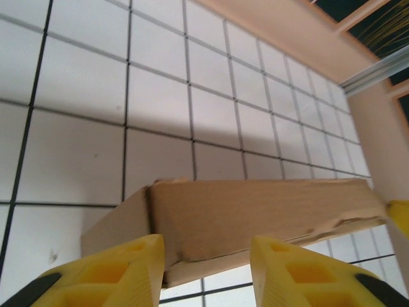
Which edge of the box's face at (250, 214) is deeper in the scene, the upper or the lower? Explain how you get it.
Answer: Normal (right, down, forward): x=0.51, y=-0.58, z=-0.63
Result: upper
